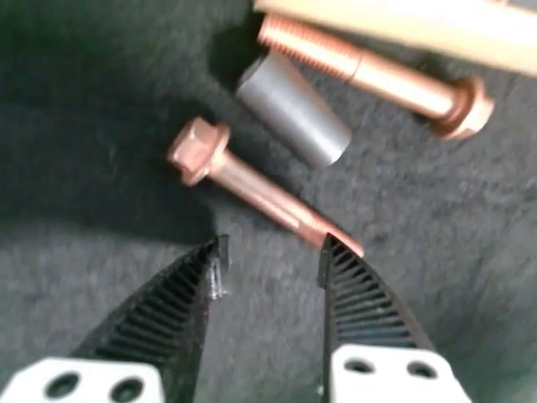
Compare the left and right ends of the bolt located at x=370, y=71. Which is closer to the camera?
left
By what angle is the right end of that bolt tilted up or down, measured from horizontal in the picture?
23° down
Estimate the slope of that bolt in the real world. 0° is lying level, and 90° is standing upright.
2°
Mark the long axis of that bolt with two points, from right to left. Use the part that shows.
x=486, y=121 and x=262, y=24
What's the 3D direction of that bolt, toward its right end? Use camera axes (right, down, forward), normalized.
x=0.93, y=0.30, z=0.21
